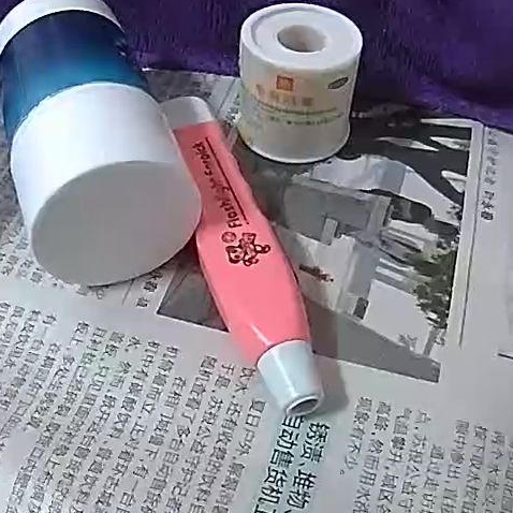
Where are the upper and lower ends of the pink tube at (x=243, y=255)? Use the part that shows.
(x=184, y=96) and (x=300, y=416)
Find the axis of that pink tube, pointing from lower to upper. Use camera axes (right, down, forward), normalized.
x=-0.29, y=-0.78, z=0.56
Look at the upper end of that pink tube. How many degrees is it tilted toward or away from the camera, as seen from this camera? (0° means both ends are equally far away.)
37 degrees away
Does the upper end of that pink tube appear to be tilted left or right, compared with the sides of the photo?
left
